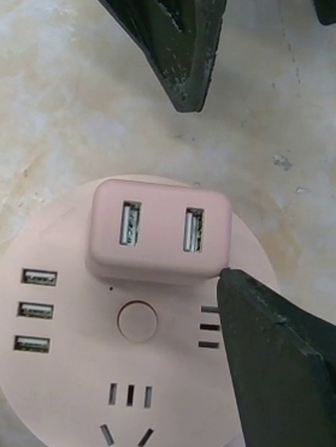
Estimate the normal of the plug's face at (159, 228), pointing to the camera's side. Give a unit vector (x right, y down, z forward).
[0.15, -0.15, -0.98]
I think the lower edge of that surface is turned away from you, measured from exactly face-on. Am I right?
no
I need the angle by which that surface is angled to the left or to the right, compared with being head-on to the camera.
8 deg to the right
